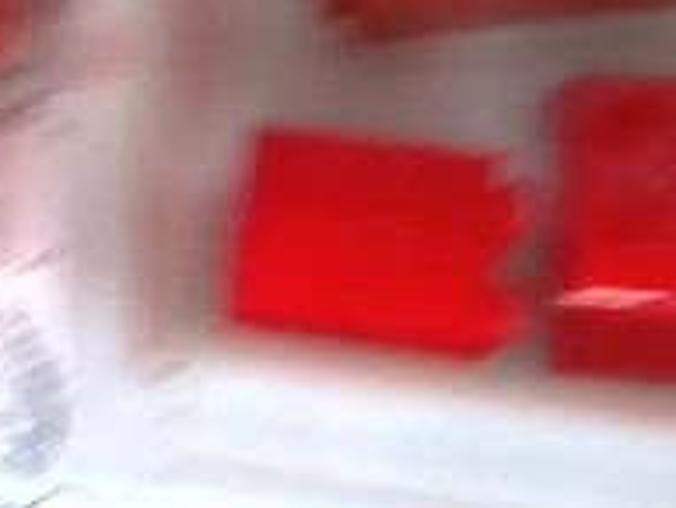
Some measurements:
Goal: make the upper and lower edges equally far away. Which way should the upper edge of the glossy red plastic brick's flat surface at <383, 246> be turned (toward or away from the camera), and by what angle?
turn it 5 degrees toward the camera
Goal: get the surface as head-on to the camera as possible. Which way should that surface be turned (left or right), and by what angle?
turn it 8 degrees left
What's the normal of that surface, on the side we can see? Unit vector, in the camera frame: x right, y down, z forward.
(0.11, -0.08, -0.99)
